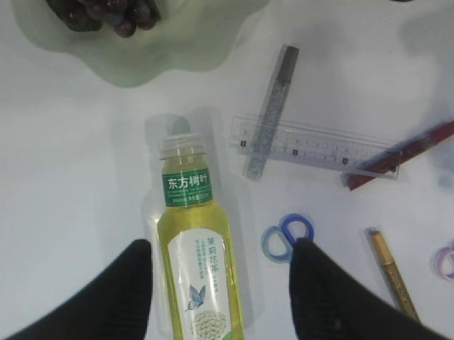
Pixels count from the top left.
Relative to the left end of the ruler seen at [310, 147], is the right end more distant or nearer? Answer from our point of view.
more distant

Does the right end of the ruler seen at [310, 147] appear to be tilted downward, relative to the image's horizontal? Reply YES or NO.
YES

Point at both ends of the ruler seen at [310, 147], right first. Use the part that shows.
[400, 162] and [230, 134]

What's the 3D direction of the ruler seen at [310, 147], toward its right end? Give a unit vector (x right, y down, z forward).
[0.97, 0.15, 0.17]

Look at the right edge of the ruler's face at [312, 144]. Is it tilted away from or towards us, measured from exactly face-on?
away

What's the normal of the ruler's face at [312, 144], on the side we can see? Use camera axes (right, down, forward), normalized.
[0.16, 0.06, -0.99]

